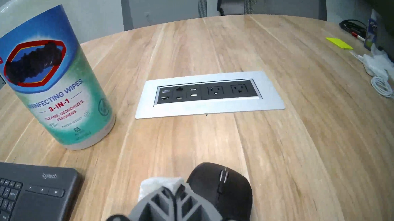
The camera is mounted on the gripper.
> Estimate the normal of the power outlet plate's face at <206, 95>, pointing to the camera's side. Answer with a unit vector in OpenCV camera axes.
[-0.05, -0.76, -0.65]
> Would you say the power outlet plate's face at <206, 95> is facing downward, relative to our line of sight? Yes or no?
no
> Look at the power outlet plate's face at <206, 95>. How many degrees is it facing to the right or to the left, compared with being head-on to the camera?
left by 2 degrees
